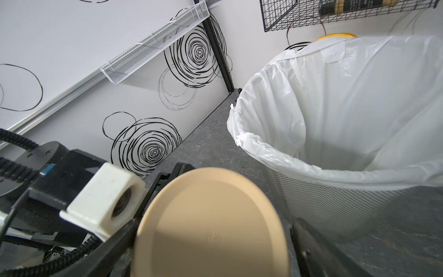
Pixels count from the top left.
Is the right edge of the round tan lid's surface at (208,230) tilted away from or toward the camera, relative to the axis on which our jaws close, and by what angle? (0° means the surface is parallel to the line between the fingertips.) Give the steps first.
Normal (right, down, forward): [0.14, -0.51, -0.85]
Line between the fingertips: [1.00, 0.01, 0.02]
Result: away by 6°
